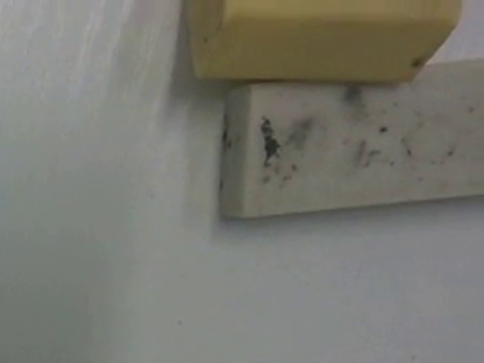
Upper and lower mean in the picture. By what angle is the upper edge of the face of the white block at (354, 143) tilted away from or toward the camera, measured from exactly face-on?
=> toward by 6°
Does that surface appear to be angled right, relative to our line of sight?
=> yes
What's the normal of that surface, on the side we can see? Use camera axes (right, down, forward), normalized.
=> (0.36, 0.12, -0.93)
